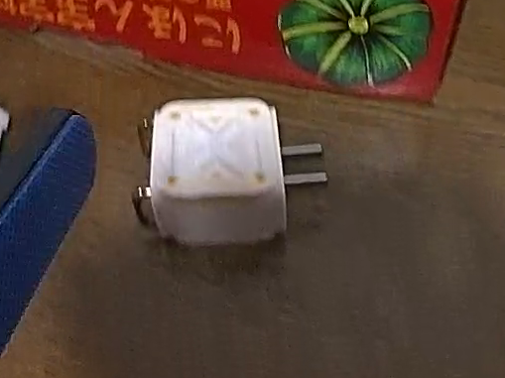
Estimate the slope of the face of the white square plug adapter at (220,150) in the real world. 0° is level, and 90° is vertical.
1°
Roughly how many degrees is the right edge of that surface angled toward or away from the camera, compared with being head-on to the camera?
6° toward
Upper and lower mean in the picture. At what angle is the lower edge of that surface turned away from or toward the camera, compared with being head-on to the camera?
39° toward
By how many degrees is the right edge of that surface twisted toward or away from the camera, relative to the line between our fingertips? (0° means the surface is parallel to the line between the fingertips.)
2° away
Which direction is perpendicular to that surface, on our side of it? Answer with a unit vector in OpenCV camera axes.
(-0.05, -0.57, -0.82)
